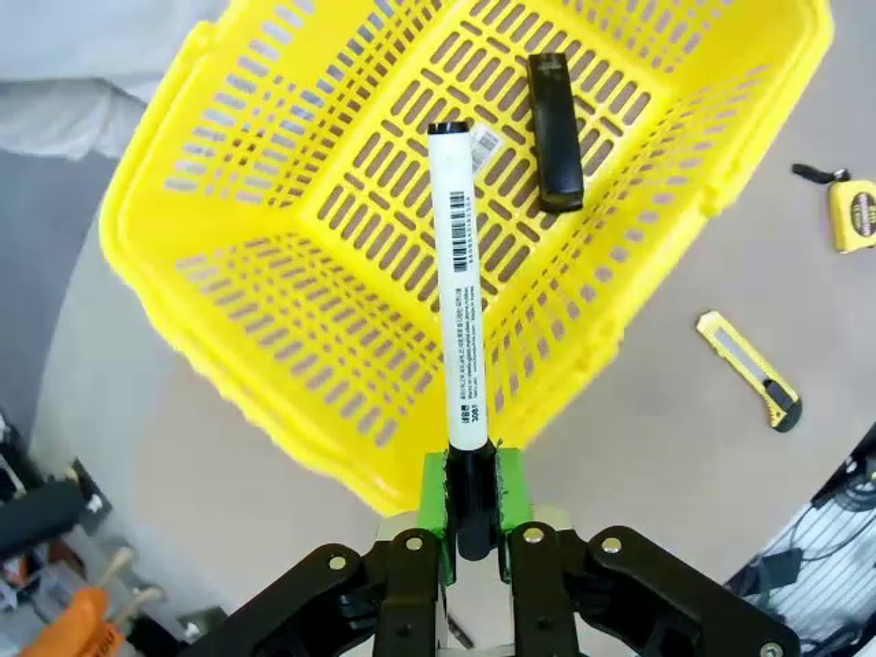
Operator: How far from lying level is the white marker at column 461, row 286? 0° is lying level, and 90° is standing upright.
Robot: 13°
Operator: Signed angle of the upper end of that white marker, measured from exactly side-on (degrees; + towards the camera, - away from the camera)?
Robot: 22
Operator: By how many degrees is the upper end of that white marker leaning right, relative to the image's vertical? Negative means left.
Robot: -4
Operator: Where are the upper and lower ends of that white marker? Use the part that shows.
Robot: column 448, row 122 and column 471, row 449
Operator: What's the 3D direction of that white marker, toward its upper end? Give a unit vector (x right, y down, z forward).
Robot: (-0.08, -0.91, -0.41)
